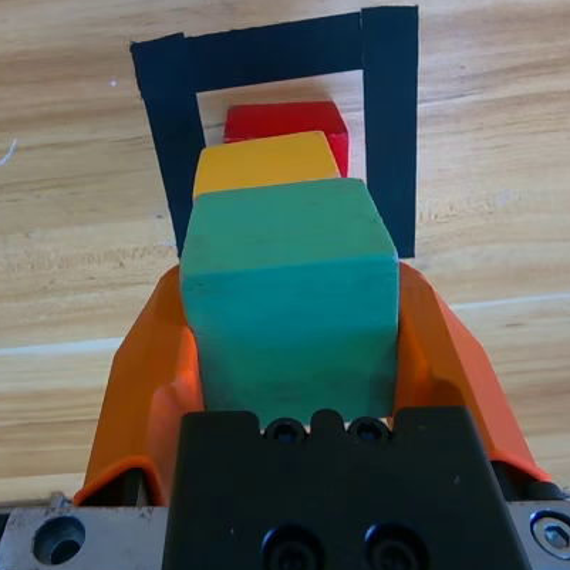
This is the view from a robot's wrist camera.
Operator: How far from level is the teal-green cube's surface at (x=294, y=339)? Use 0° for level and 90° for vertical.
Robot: 3°
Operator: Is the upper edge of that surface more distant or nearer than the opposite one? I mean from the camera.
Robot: Nearer
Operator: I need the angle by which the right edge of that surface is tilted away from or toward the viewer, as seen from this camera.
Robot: Away by 4°
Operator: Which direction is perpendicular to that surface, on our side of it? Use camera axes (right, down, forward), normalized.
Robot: [0.05, 0.50, -0.86]
